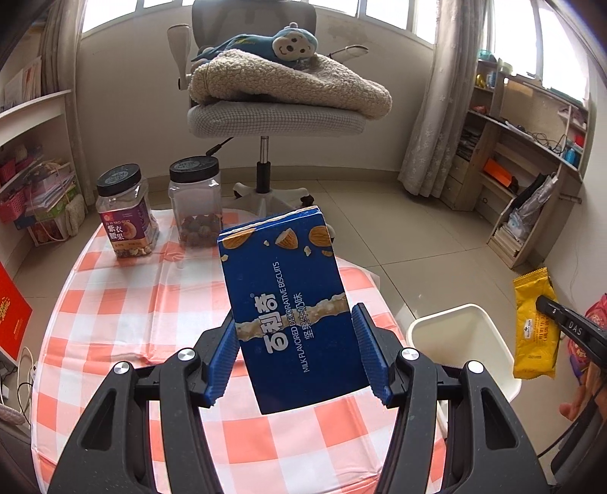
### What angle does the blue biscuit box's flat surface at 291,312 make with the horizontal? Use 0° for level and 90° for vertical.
40°.

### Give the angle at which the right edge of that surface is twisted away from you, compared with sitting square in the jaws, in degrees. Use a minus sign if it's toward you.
-1

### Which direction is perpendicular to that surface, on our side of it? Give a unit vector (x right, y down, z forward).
x=0.02, y=-0.19, z=-0.98

